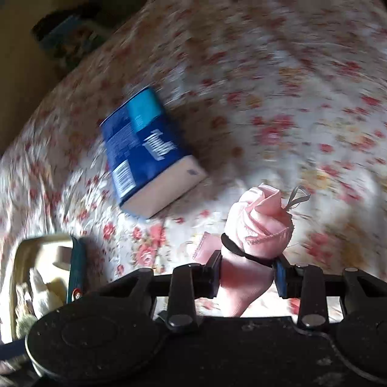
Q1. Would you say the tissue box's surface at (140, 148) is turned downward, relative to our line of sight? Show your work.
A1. Normal (right, down, forward): (-0.39, -0.35, -0.85)
Result: No.

